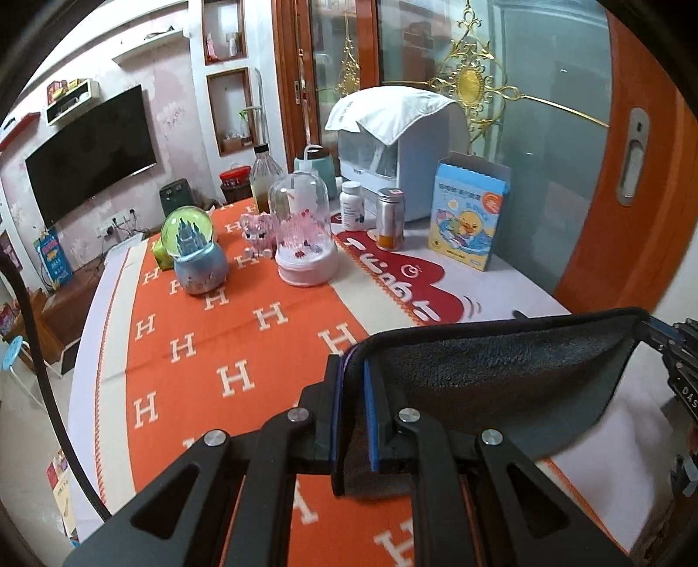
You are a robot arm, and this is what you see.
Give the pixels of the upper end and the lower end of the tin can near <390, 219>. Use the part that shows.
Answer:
<391, 188> and <388, 250>
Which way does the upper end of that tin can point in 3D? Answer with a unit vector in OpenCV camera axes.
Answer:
(-0.04, -0.80, -0.60)
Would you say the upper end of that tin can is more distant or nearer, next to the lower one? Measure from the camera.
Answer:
nearer
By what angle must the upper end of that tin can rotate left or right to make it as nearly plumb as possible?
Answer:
turn it 1 degree right
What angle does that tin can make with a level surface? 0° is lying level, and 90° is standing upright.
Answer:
87 degrees
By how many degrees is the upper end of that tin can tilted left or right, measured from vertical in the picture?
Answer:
2 degrees right
